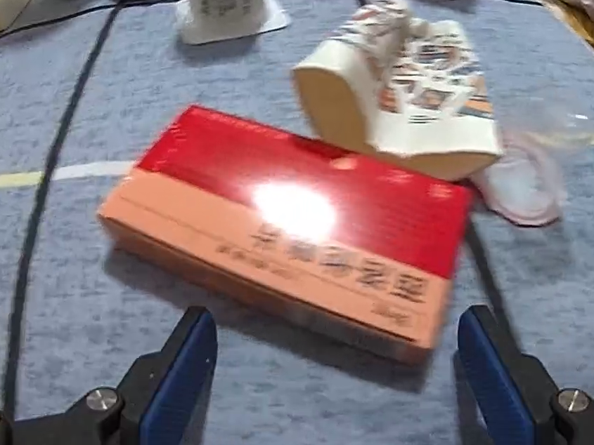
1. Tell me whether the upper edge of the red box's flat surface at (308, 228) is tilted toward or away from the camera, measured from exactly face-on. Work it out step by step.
Normal (right, down, forward): x=0.01, y=-0.56, z=-0.83
Result: Away.
